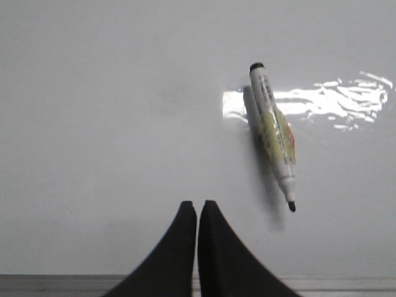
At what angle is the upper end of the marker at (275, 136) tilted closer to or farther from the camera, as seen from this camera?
17° farther.
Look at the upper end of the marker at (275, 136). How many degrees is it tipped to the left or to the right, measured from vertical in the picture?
15° left.
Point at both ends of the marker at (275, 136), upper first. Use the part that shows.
(255, 63) and (295, 211)
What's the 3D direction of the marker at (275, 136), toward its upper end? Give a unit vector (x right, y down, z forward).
x=-0.17, y=-0.94, z=0.28
